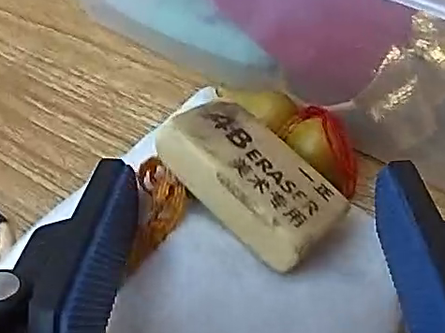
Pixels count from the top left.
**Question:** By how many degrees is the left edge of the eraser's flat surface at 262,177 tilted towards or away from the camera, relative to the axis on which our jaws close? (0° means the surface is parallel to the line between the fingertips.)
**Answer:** 23° towards the camera

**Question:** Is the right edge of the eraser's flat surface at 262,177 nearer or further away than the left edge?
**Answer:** further away

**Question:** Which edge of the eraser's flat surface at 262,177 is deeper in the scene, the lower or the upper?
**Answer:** the upper edge

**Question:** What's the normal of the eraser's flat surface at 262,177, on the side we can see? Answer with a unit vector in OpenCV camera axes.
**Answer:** x=0.36, y=-0.62, z=-0.69

